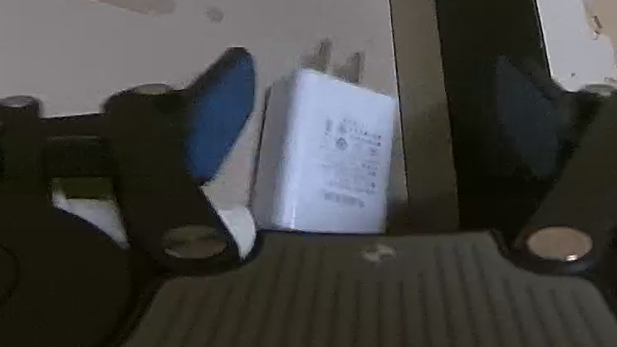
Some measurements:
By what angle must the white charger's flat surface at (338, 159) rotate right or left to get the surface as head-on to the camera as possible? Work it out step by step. Normal (right, down, forward): [0.45, -0.11, -0.89]
Result: Turn it 30° left
